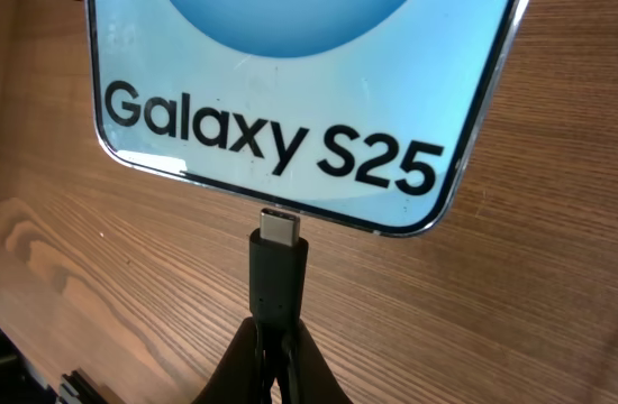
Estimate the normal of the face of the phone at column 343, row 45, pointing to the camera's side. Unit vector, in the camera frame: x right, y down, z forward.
[-0.21, 0.29, -0.93]
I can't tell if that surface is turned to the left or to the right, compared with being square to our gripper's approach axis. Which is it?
Left
